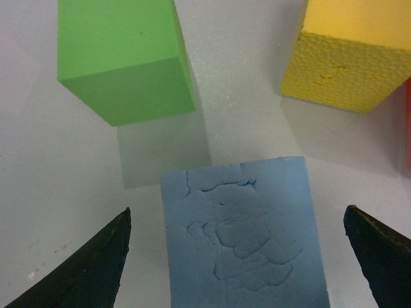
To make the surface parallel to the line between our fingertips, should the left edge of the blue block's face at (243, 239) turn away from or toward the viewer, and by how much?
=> turn it toward the viewer by 6 deg
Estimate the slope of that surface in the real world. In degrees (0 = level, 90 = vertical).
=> 0 deg
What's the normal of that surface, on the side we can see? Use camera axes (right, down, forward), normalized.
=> (-0.09, -0.28, -0.96)
